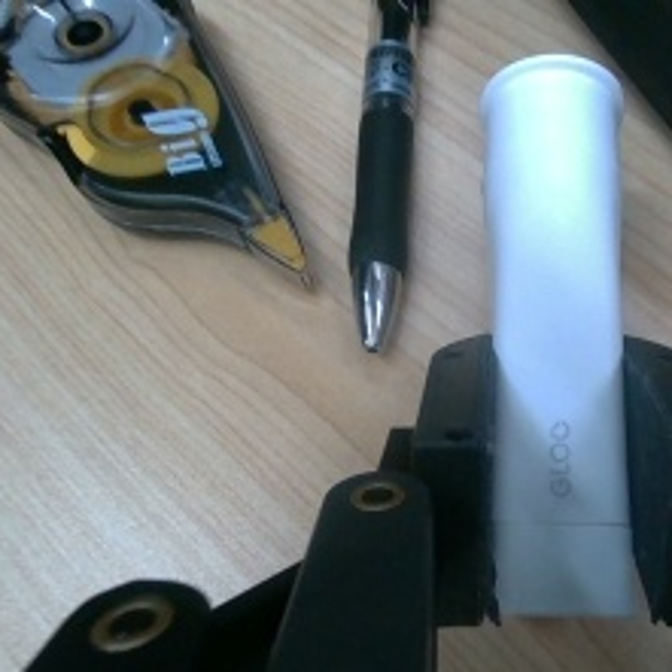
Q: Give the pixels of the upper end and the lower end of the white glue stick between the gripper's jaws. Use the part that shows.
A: (x=558, y=54) and (x=563, y=616)
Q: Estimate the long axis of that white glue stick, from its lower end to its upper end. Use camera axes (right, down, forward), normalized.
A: [0.06, -0.97, 0.24]
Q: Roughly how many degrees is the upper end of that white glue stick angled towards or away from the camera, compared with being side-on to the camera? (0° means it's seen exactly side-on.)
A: away from the camera by 16°
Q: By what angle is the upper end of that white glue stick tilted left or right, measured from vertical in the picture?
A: left by 1°
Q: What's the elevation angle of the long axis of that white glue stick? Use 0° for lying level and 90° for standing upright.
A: 11°
